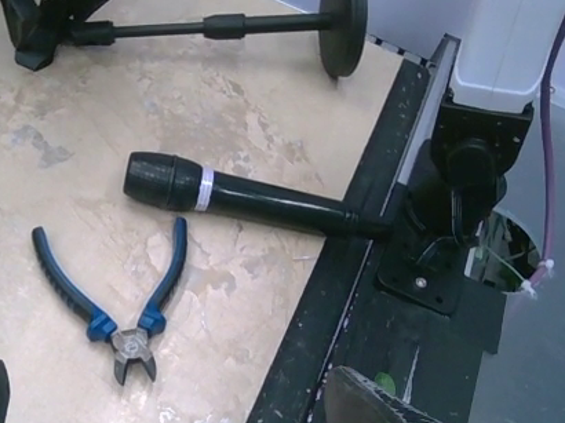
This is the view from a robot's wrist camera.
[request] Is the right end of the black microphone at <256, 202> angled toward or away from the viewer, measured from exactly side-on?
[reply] away
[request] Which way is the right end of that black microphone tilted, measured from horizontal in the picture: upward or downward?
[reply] down
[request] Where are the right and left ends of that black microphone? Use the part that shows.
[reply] <389, 233> and <126, 172>
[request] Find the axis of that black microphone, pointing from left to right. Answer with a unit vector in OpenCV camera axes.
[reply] [0.93, 0.23, 0.28]
